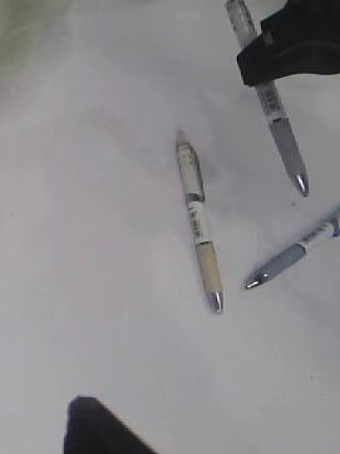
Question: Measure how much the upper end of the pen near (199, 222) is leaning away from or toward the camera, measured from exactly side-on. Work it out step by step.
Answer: Ends: upper (181, 130); lower (217, 313)
Axis, lower to upper (right, down, forward): [-0.17, -0.93, 0.32]
Result: Away from the camera by 19°.

